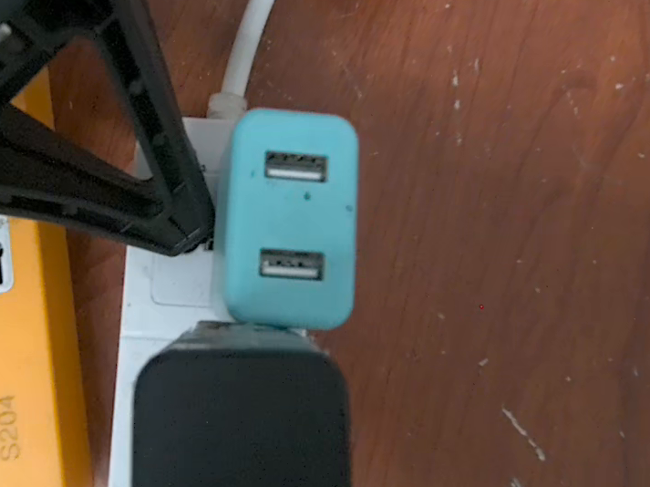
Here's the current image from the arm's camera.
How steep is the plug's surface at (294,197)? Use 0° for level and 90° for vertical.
4°

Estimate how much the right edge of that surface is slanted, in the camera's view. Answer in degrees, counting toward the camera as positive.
-7

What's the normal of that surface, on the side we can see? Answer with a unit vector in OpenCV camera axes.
(0.17, -0.04, -0.98)

